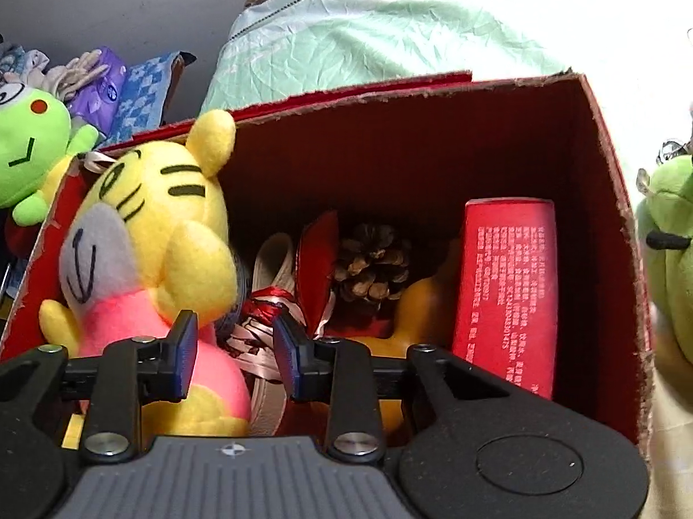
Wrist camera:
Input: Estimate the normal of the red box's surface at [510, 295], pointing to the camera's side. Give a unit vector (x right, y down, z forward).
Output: [-0.31, -0.45, -0.84]
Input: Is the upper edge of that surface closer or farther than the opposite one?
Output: farther
